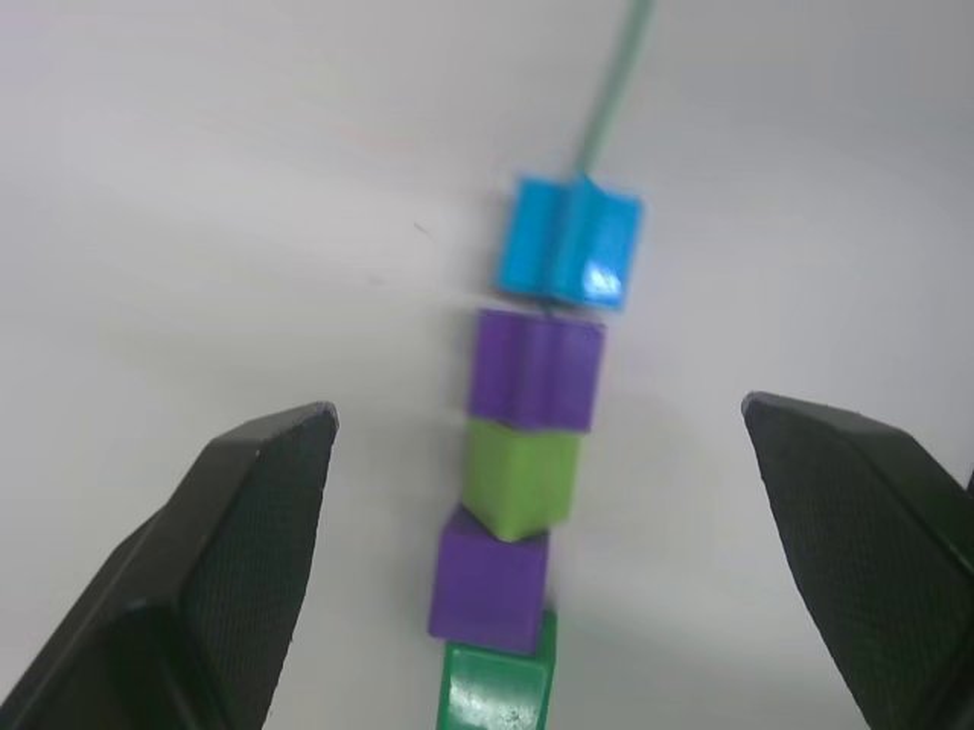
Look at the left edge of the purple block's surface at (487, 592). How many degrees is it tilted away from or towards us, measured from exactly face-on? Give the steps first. Normal (right, down, forward): [-0.10, 0.05, -0.99]
Result: away by 6 degrees
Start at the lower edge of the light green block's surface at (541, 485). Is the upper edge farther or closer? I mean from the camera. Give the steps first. Normal (right, down, forward): [0.57, 0.22, -0.79]
Result: closer
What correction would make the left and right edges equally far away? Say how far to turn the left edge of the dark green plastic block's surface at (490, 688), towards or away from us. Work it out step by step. Normal (right, down, forward): [-0.13, 0.07, -0.99]
Result: turn it towards us by 8 degrees
